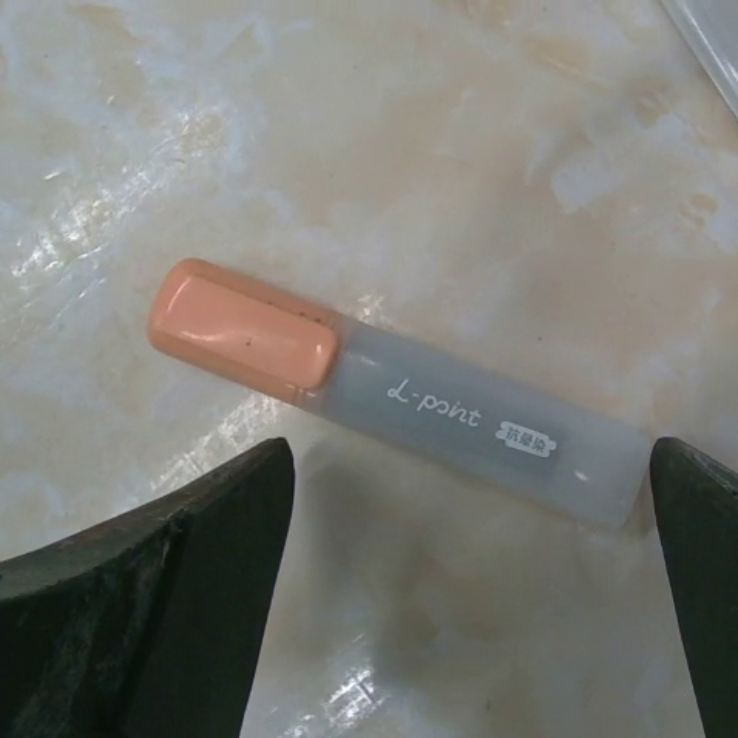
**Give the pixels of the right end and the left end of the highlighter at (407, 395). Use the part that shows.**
(641, 488) and (157, 294)

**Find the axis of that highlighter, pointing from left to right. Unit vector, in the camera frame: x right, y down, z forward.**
(0.92, 0.37, -0.11)

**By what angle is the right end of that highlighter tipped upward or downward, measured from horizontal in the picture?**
down by 22 degrees

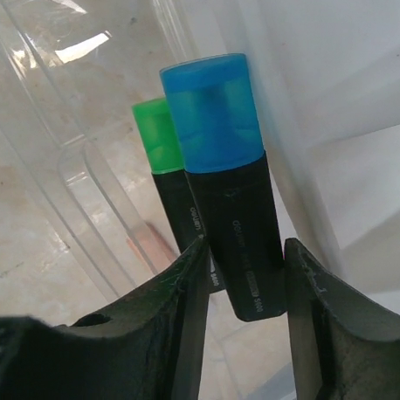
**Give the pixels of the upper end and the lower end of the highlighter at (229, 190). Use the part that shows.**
(198, 59) and (261, 319)

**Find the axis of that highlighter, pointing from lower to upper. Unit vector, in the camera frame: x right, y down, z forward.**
(-0.25, -0.87, -0.42)

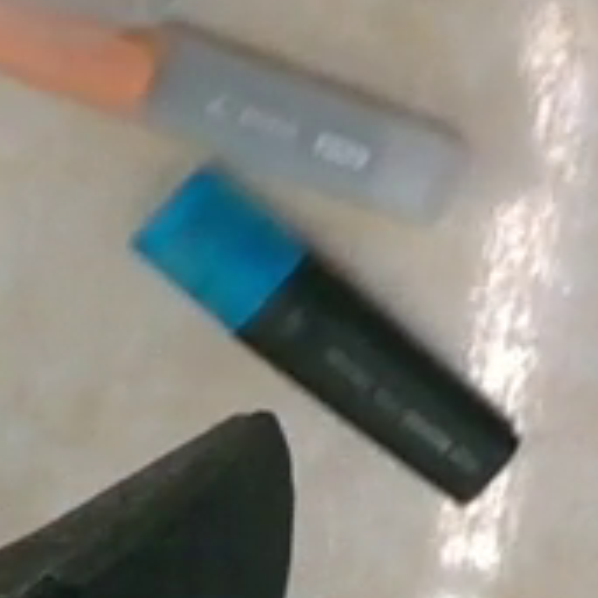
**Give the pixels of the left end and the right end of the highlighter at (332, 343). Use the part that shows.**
(163, 204) and (495, 476)

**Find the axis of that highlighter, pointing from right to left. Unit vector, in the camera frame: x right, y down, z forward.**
(-0.75, -0.64, -0.14)

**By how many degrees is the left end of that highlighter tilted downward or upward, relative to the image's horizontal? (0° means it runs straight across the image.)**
up by 39 degrees

